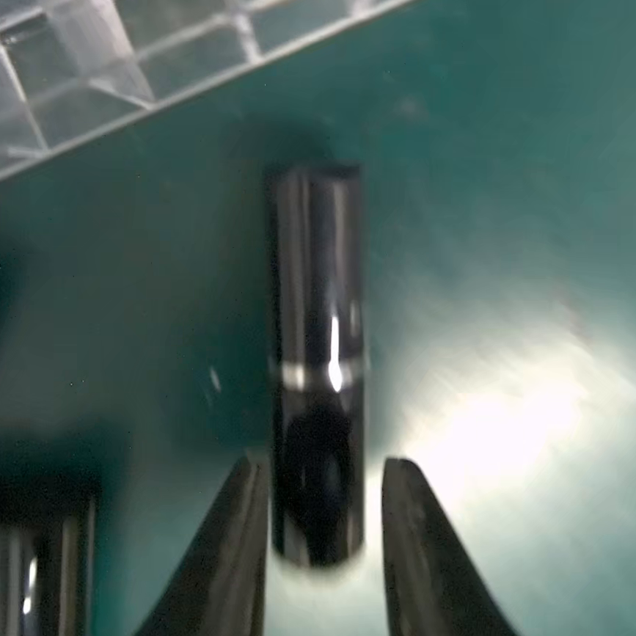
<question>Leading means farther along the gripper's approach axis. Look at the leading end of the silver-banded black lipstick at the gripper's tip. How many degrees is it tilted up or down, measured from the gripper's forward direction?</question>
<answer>up by 67°</answer>
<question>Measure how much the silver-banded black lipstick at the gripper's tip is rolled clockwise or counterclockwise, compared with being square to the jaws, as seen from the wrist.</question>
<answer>0°</answer>
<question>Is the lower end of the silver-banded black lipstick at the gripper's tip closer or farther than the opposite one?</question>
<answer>farther</answer>
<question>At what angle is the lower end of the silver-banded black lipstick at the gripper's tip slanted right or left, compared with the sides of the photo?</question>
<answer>right by 1°</answer>
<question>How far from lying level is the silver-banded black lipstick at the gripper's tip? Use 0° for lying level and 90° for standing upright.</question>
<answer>1°</answer>
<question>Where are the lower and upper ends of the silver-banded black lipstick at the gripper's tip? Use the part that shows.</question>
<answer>[320, 566] and [316, 164]</answer>
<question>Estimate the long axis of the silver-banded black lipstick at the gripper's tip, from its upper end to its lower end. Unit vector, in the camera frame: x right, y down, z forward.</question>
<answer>(0.01, 0.96, 0.27)</answer>
